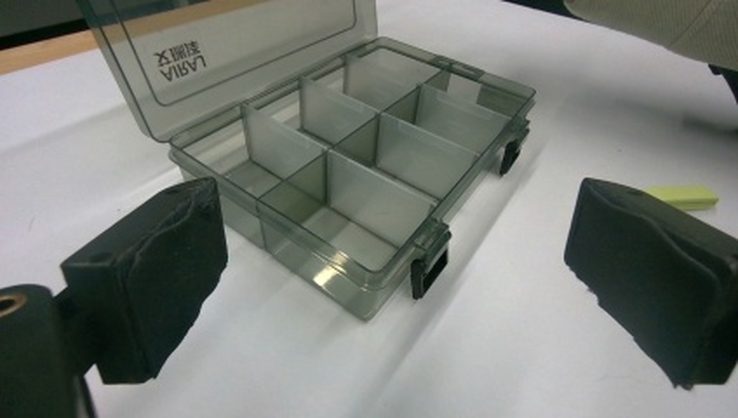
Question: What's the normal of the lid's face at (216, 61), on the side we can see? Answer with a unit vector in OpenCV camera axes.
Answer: x=0.79, y=0.29, z=-0.54

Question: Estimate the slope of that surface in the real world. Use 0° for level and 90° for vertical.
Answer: 76°.

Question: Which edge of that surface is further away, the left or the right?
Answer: Right.

